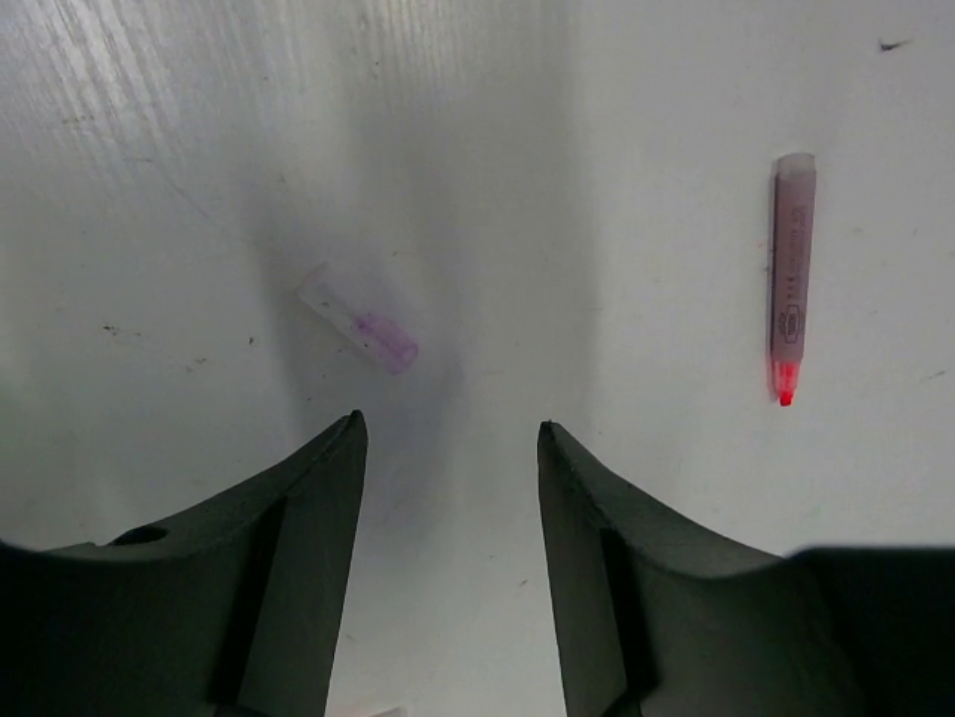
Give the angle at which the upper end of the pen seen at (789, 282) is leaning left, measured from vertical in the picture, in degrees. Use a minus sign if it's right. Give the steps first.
Ends: upper (797, 153); lower (781, 405)
Result: -4
